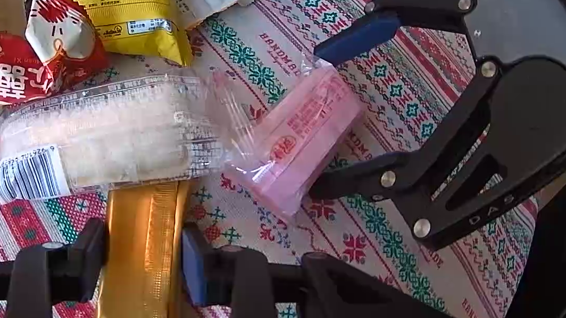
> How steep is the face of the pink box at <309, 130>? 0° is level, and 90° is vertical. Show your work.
Normal (right, down, forward): [0.41, -0.41, -0.81]
Up: [0.43, -0.42, -0.80]
Result: 1°
